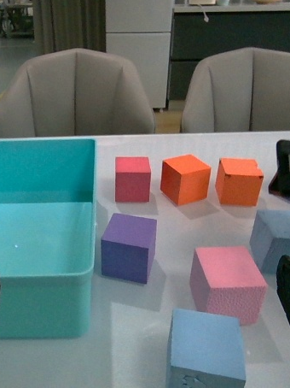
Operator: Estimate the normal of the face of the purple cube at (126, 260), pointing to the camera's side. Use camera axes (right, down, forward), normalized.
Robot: (-0.17, 0.55, -0.82)
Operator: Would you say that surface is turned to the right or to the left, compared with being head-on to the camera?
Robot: left
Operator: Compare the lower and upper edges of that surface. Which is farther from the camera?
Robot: lower
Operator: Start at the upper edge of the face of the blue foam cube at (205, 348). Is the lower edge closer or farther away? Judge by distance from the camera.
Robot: closer
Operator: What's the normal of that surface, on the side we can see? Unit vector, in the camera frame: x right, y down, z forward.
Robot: (0.03, -0.85, -0.52)
